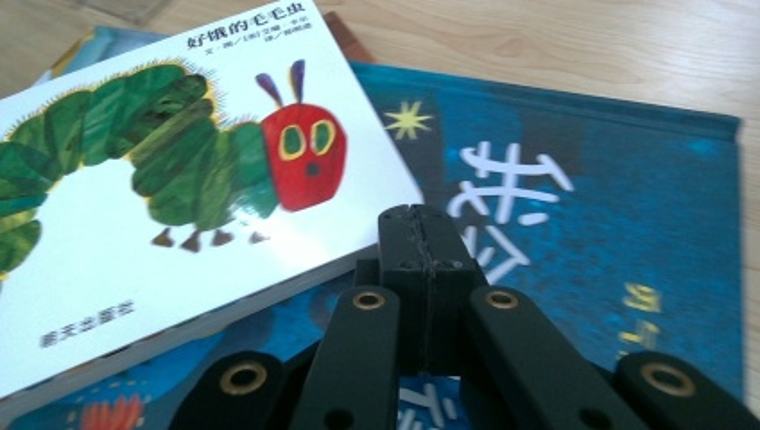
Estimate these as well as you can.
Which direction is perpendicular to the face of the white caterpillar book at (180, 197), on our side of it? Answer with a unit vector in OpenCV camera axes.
(-0.11, -0.47, -0.88)
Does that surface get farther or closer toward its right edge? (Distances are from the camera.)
closer
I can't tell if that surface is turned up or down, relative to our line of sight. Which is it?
up
